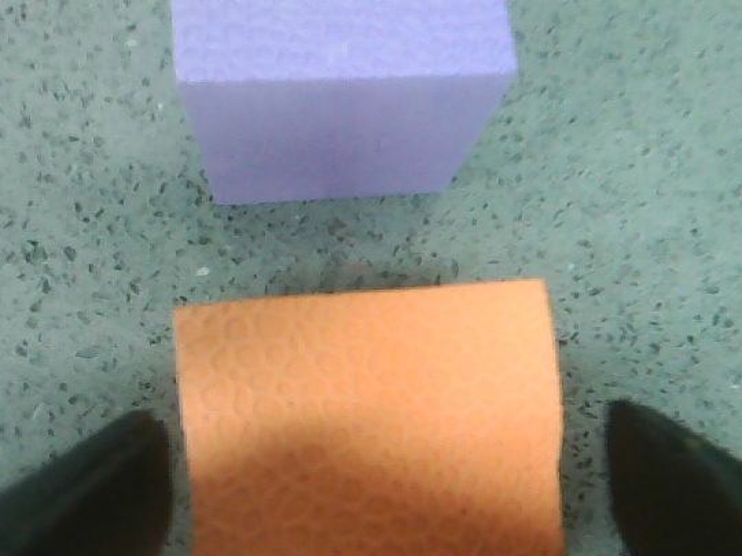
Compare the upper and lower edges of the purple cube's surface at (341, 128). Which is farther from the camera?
Lower
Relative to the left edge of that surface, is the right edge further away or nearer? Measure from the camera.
Further away
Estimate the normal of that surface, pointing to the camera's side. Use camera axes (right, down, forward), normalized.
(0.11, 0.97, -0.23)
